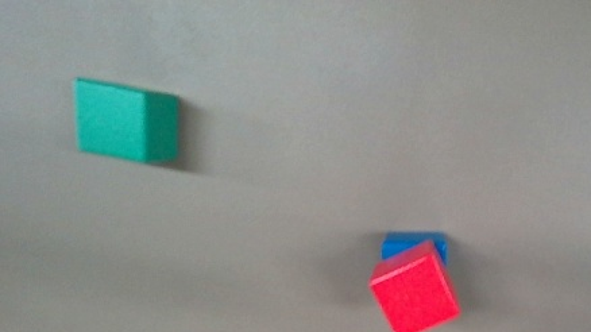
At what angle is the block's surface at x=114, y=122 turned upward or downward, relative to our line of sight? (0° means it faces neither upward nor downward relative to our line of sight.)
Down by 2°
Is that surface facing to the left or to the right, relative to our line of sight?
Left
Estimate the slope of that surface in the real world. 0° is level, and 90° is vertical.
1°
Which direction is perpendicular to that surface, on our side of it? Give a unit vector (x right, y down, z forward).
(-0.23, 0.07, -0.97)
